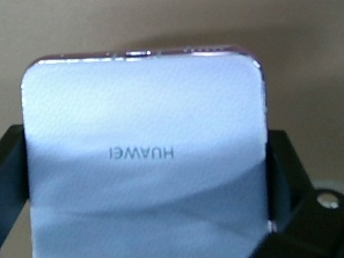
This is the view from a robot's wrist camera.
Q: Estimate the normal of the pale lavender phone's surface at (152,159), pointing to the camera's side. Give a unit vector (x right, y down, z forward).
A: (-0.06, 0.31, -0.95)
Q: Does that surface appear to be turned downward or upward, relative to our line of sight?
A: Down
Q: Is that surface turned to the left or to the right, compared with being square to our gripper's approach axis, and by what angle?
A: 3 degrees left
